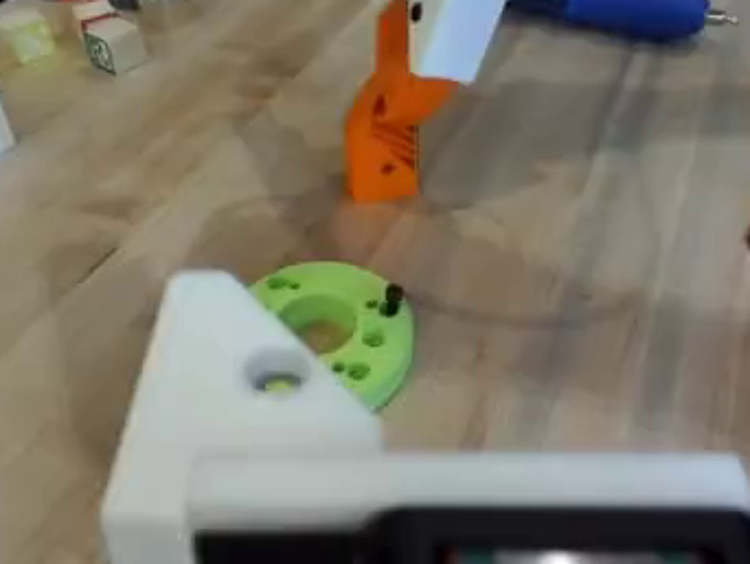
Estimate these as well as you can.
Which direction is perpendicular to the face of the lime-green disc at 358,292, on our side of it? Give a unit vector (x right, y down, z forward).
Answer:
[-0.02, -0.72, -0.69]
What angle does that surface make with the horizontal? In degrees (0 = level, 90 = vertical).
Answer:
1°
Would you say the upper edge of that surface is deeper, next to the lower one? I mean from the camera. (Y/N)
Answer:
Y
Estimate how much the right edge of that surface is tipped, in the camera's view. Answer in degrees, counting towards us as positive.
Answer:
3
